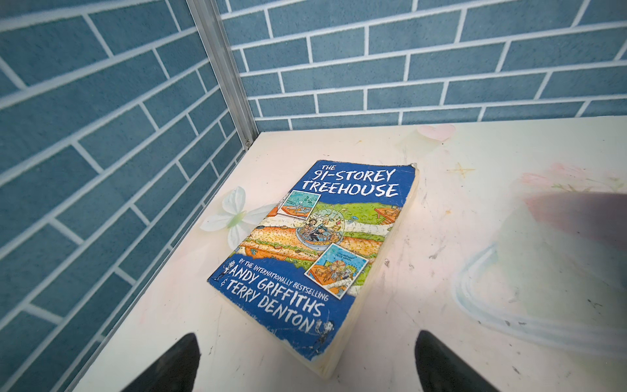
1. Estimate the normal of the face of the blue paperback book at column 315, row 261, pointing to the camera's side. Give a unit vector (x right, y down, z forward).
[-0.24, -0.76, -0.60]
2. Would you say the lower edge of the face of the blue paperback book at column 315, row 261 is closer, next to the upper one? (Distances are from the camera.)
yes
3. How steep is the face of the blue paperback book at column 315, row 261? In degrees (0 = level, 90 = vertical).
6 degrees
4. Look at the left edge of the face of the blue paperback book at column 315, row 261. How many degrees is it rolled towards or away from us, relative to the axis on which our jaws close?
15 degrees away
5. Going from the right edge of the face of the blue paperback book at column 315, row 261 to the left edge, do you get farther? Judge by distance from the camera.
yes
